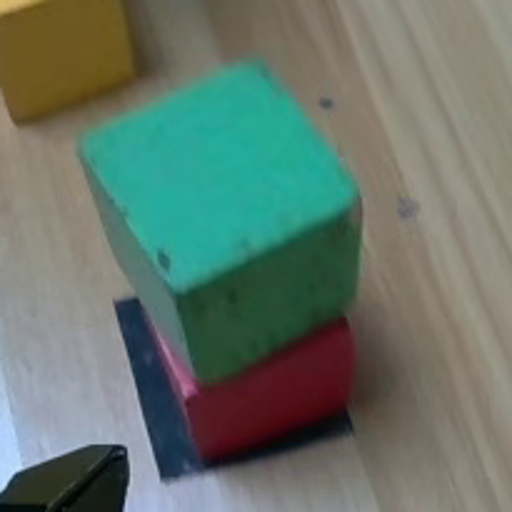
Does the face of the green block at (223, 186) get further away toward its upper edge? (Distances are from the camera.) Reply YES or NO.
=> YES
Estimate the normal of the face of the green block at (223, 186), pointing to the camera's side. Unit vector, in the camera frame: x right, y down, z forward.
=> [-0.10, -0.56, -0.82]
